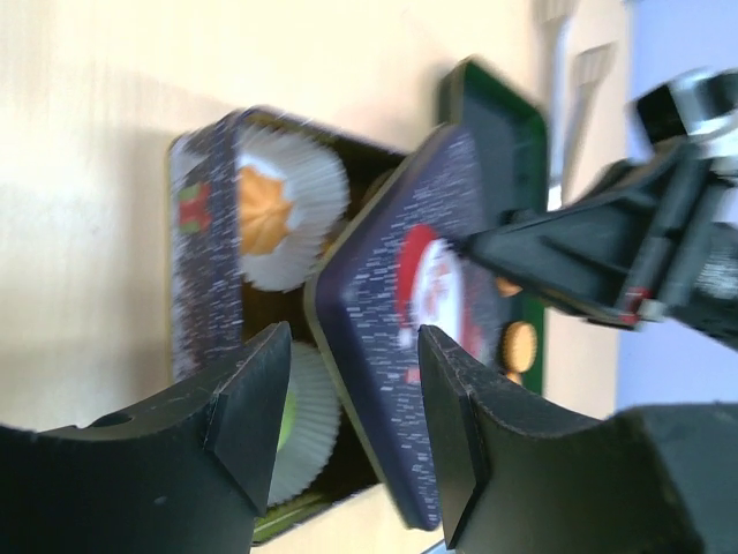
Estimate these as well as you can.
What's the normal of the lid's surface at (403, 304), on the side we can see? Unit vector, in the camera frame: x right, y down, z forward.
[0.81, -0.04, -0.59]

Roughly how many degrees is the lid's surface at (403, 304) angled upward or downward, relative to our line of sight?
0 degrees.

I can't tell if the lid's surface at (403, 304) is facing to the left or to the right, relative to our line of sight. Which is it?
To the right.

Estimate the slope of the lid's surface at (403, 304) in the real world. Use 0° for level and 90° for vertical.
7 degrees.

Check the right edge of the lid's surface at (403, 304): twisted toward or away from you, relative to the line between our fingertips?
Away from me.

